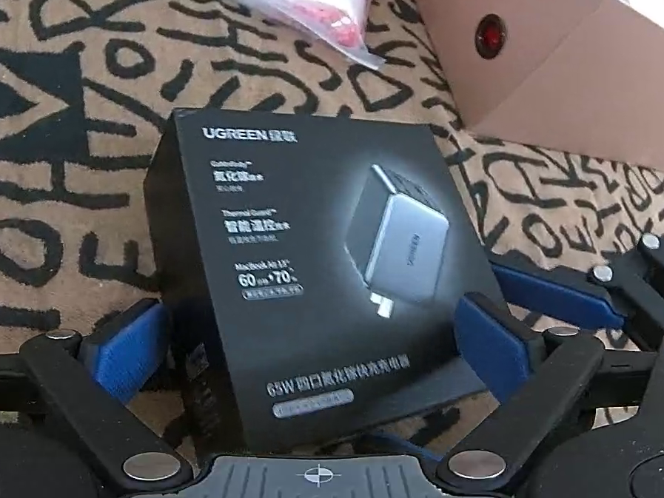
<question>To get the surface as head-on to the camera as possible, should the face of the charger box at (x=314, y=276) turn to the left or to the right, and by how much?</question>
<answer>turn it left by 23 deg</answer>
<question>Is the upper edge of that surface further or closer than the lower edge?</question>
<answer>further</answer>
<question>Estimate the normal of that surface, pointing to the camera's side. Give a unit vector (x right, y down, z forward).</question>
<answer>(0.39, -0.43, -0.81)</answer>
